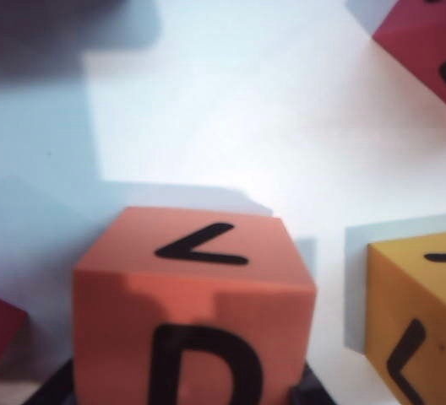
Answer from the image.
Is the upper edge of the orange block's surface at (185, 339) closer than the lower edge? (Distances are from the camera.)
yes
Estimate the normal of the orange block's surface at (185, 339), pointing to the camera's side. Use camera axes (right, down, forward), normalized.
(0.04, 0.27, -0.96)
